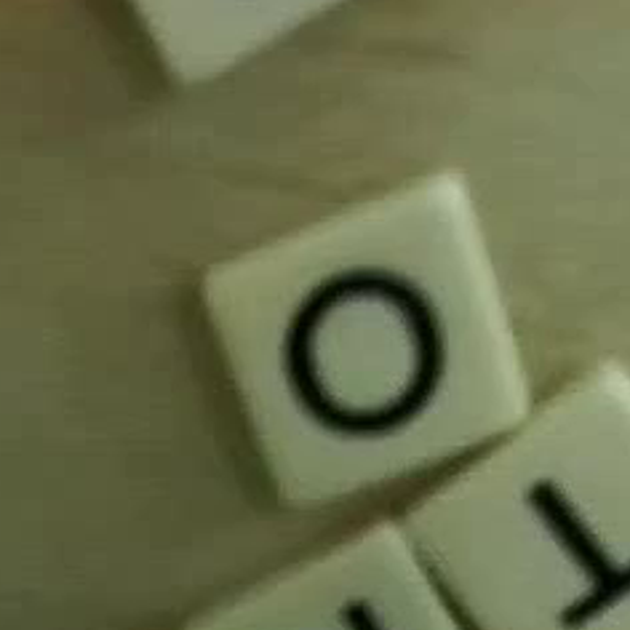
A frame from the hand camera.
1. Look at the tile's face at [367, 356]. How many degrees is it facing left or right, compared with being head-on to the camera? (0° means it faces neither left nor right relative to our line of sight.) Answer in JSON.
{"direction": "right", "degrees": 4}
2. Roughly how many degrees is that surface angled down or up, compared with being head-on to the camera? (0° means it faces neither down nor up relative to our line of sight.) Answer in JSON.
{"direction": "down", "degrees": 16}
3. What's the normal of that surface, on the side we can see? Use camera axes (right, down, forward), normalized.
x=0.05, y=0.25, z=-0.97
